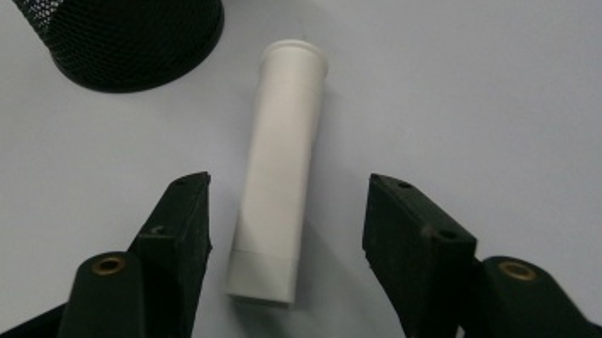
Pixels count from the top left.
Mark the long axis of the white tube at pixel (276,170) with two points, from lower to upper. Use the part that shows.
(256,299) and (297,41)
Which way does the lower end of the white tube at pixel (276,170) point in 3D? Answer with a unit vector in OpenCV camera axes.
[-0.11, 0.89, -0.44]
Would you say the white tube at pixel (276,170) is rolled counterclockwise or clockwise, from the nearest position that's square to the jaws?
Clockwise
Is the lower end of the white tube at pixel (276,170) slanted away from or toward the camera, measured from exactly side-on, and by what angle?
29 degrees toward
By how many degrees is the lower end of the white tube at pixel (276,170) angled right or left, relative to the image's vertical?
9 degrees left
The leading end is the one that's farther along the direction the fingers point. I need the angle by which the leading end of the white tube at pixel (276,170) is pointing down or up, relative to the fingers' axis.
47 degrees up
